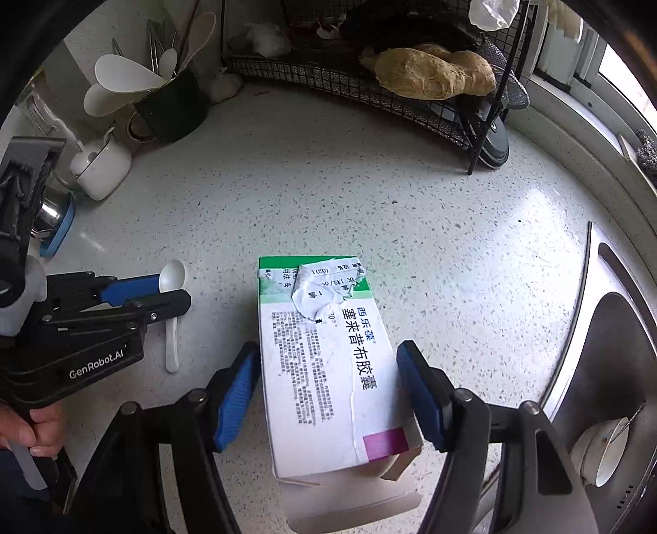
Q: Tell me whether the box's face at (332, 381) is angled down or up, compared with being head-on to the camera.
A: Up.
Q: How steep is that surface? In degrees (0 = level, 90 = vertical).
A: 24 degrees.
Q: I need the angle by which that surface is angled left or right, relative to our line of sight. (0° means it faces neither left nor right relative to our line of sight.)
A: 7 degrees right.
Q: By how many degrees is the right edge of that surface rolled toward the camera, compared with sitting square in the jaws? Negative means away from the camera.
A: -6
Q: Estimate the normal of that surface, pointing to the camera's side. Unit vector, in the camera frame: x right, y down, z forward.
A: (0.10, -0.69, -0.72)
